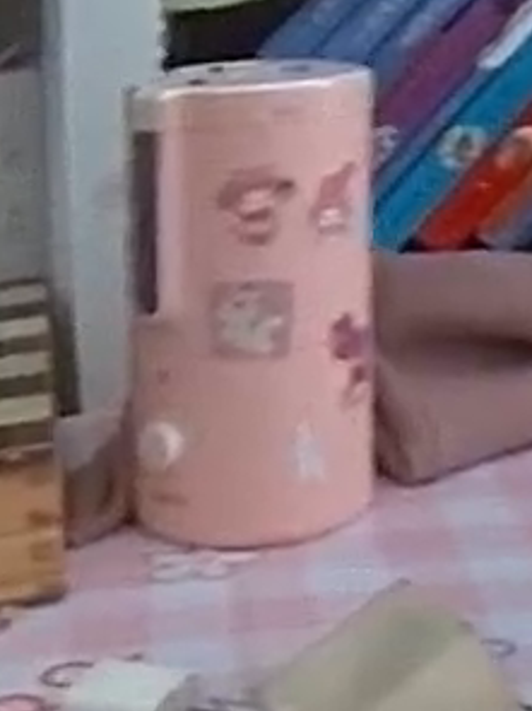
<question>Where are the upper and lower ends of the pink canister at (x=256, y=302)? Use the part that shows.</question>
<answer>(x=259, y=62) and (x=260, y=544)</answer>
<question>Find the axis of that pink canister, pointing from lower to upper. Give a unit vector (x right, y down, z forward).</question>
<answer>[-0.03, -0.96, -0.26]</answer>
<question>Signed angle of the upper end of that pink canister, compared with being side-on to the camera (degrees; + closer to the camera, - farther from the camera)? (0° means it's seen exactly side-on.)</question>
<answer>14</answer>
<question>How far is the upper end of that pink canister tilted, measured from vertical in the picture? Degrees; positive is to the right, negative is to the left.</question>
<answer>0</answer>
